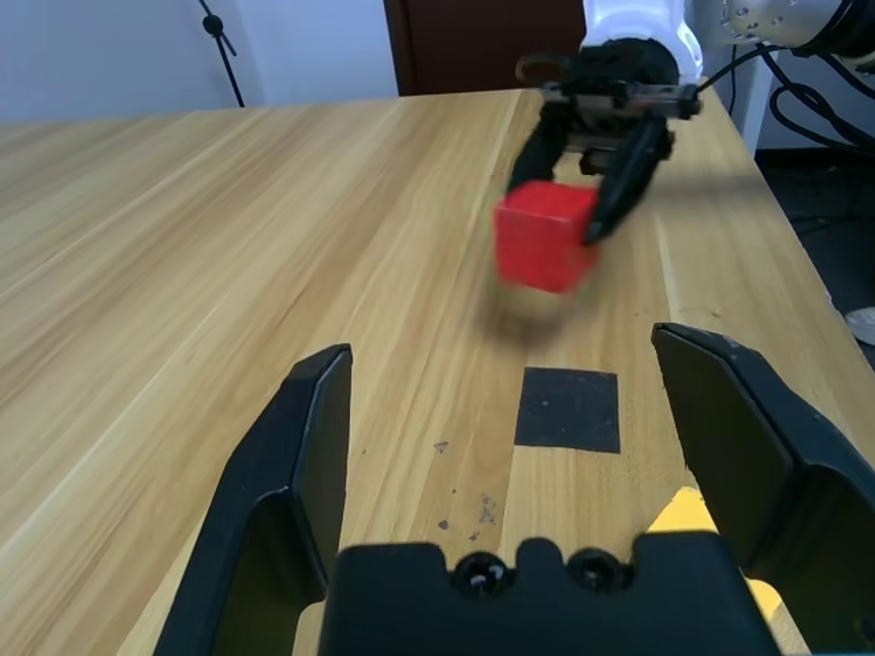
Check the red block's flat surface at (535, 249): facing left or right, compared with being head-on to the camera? Left
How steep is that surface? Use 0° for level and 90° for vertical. 87°
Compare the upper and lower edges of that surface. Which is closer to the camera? The upper edge
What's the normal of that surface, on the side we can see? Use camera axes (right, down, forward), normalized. x=-0.61, y=0.51, z=-0.61
